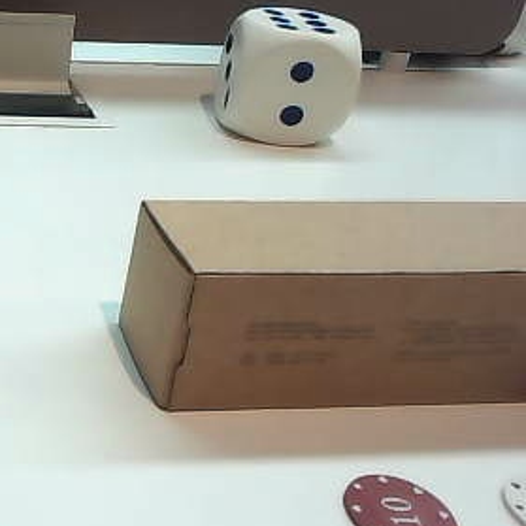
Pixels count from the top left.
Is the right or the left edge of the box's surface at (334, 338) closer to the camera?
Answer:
left
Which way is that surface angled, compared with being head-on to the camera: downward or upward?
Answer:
down
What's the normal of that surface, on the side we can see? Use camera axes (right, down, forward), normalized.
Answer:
(0.42, 0.48, -0.77)
